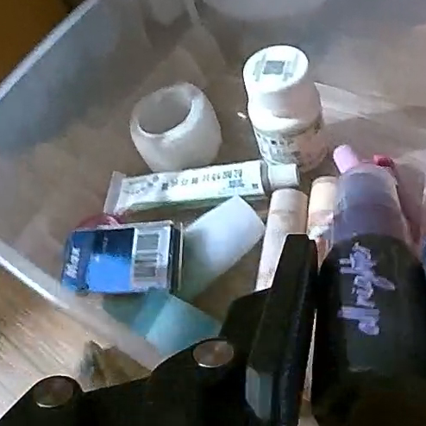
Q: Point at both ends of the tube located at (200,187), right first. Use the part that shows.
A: (298,173) and (102,200)
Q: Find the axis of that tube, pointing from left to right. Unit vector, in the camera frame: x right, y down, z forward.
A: (0.94, -0.13, -0.32)
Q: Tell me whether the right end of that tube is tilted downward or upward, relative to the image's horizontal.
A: up
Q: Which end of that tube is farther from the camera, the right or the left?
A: left
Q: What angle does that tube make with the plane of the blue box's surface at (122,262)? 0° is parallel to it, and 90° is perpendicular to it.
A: 1 deg
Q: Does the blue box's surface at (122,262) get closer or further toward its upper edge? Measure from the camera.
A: further
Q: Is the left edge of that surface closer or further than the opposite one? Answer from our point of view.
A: further
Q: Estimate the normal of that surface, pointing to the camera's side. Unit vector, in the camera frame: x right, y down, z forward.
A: (-0.32, -0.44, -0.84)
